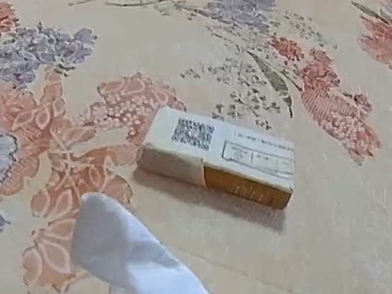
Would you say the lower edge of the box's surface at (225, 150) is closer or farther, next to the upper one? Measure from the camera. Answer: closer
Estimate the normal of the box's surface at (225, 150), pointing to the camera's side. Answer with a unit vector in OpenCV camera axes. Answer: (0.20, -0.72, -0.67)
